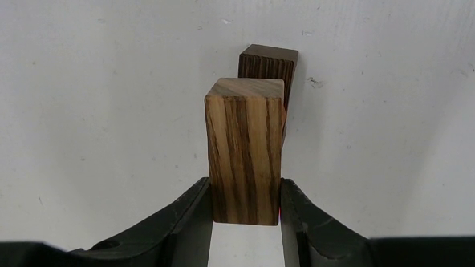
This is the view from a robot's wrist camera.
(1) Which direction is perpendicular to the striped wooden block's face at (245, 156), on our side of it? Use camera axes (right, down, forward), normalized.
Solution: [-0.13, 0.40, -0.91]
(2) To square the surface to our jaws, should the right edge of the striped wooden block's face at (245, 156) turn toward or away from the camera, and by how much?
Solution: Turn it away from the camera by 4 degrees.
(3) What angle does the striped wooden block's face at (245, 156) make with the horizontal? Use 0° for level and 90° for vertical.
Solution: 7 degrees.
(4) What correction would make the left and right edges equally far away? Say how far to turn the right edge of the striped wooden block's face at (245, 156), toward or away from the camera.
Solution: Turn it away from the camera by 7 degrees.
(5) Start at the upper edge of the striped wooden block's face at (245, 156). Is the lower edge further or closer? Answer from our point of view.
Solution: Further.
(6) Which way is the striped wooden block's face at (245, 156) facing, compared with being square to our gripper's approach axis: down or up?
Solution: Up.
